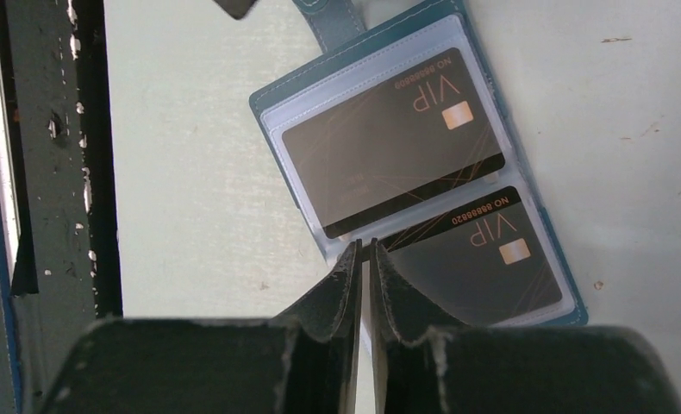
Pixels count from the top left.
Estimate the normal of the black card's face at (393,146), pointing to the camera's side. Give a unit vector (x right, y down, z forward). x=-0.24, y=0.15, z=-0.96
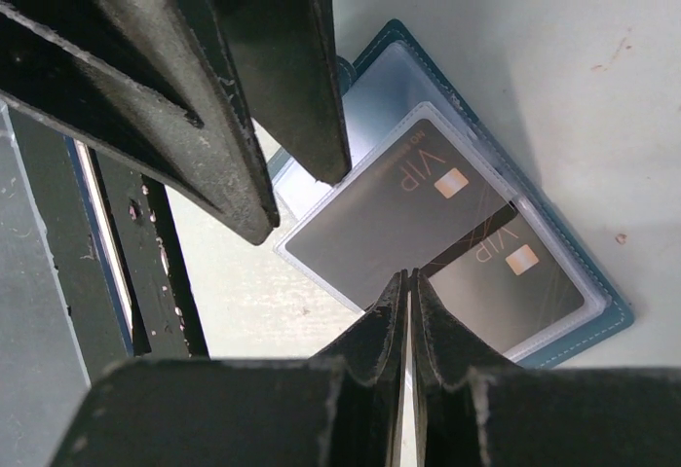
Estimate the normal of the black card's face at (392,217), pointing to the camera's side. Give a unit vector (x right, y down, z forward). x=-0.42, y=0.24, z=-0.88
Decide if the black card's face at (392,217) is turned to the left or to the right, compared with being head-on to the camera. left
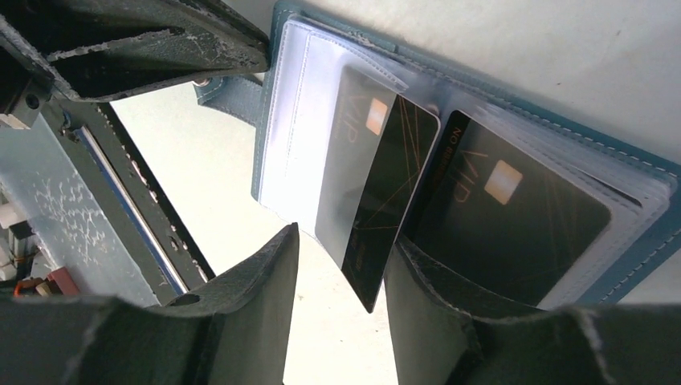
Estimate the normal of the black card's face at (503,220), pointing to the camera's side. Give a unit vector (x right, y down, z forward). x=-0.61, y=0.27, z=-0.74
